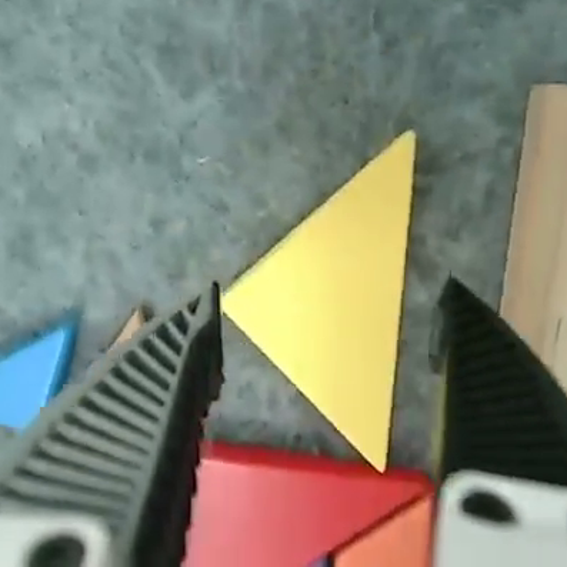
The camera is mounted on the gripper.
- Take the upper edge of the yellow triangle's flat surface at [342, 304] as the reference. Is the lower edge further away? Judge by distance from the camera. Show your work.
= Normal (right, down, forward): (0.03, 0.24, -0.97)
Result: Yes.
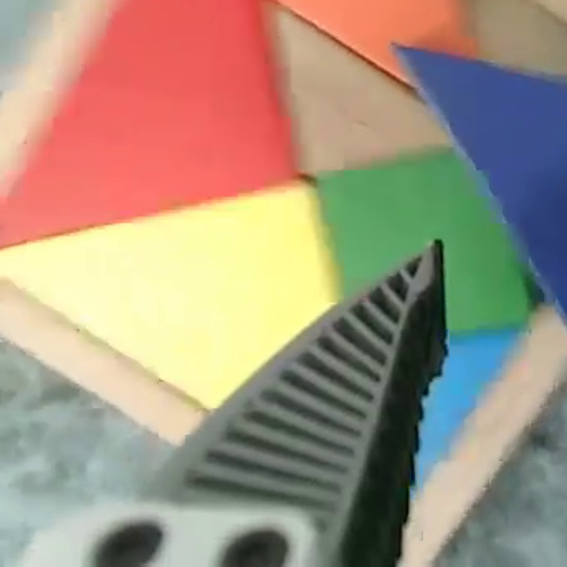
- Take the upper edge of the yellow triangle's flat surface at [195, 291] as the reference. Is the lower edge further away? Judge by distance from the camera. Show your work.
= Normal (right, down, forward): (-0.38, 0.24, -0.89)
Result: Yes.
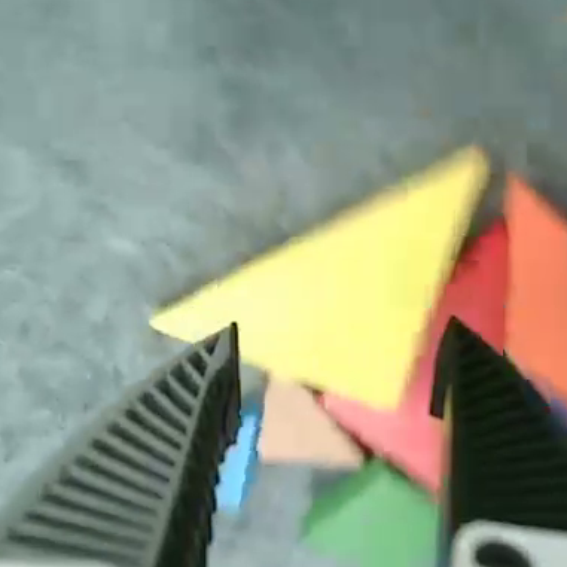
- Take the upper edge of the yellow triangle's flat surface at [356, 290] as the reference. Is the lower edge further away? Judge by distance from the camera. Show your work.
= Normal (right, down, forward): (-0.09, 0.26, -0.96)
Result: Yes.
